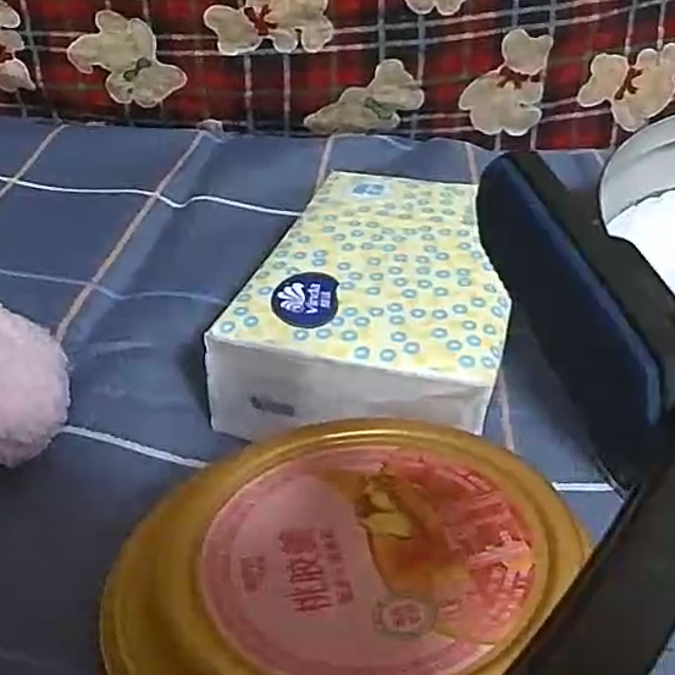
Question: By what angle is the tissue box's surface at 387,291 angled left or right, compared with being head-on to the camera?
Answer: right by 4 deg

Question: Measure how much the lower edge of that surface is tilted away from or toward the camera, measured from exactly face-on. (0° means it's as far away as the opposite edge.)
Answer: toward by 53 deg

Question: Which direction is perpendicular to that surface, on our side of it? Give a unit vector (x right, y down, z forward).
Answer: (0.03, -0.76, -0.65)

